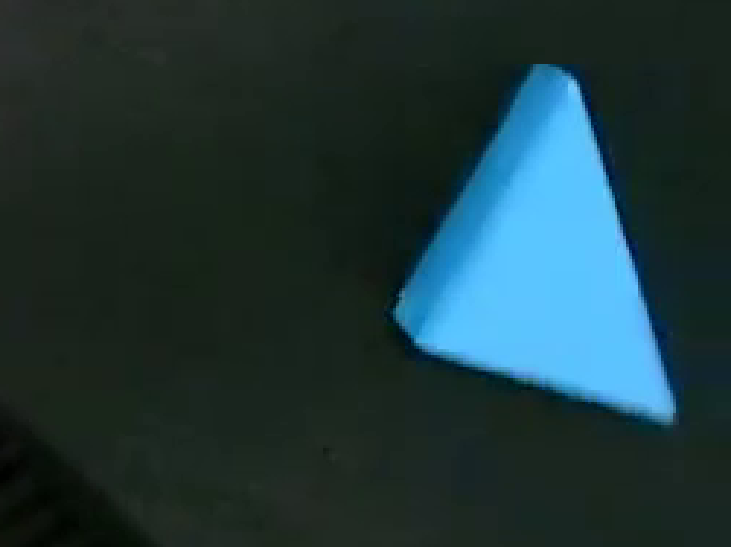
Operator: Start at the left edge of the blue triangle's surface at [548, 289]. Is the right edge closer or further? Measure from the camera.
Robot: further
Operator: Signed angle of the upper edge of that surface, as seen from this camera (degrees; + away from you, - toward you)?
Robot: -29
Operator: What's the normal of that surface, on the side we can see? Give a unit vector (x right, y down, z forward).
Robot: [0.36, 0.42, -0.83]
